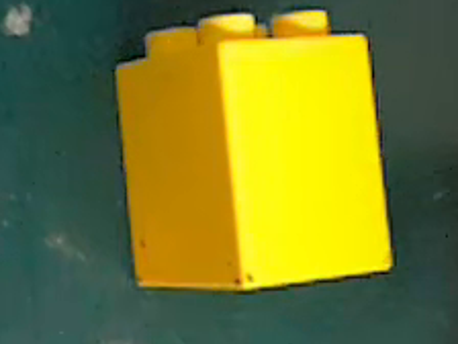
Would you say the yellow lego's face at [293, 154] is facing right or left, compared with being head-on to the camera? right
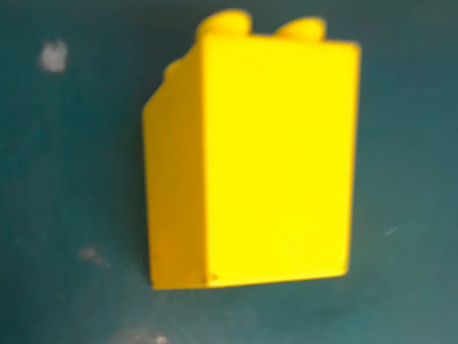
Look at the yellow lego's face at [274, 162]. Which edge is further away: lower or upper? upper
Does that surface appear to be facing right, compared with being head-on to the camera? yes
